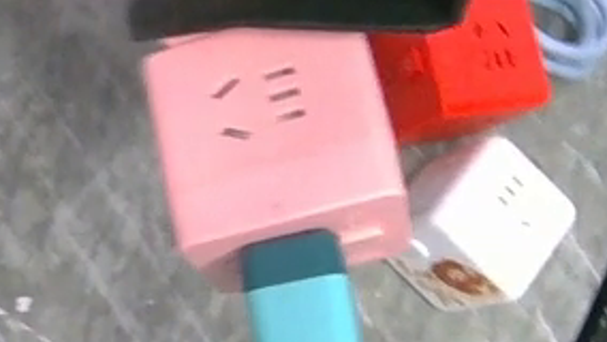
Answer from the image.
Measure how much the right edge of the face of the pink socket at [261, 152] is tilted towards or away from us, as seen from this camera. 8 deg towards us.
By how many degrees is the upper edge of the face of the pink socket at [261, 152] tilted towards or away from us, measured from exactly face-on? 18 deg away from us.
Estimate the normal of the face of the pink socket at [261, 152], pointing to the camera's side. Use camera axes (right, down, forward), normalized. (-0.09, -0.29, -0.95)
